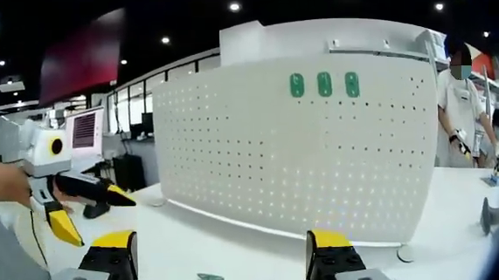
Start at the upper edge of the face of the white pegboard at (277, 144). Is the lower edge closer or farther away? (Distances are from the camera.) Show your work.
Normal (right, down, forward): (-0.42, 0.13, -0.90)
Result: Farther away.
